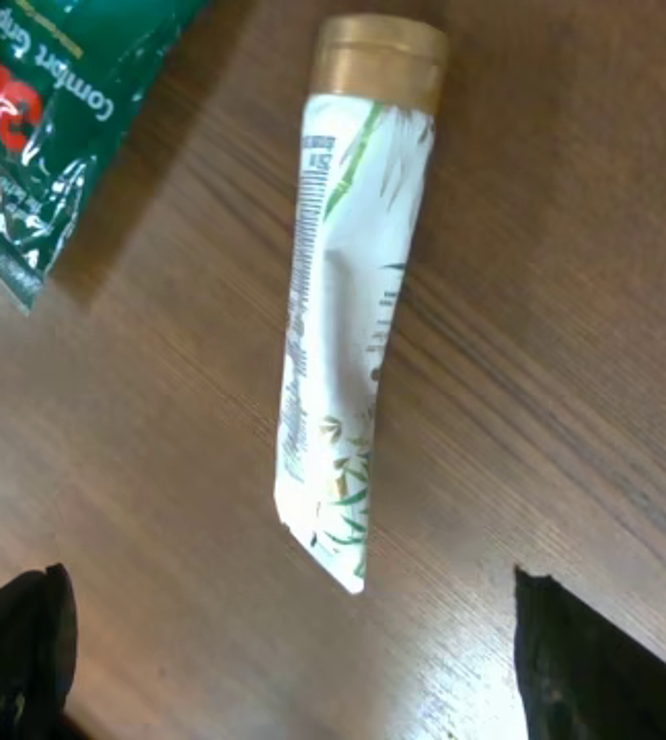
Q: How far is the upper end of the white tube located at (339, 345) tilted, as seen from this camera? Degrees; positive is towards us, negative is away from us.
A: 13
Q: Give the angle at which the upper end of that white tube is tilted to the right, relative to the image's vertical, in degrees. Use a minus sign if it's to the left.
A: 8
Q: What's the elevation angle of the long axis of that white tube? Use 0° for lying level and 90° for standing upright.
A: 1 degree
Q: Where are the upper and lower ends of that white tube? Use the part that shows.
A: (373, 98) and (306, 585)
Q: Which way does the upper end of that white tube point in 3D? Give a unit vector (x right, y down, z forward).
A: x=0.13, y=-0.96, z=-0.24
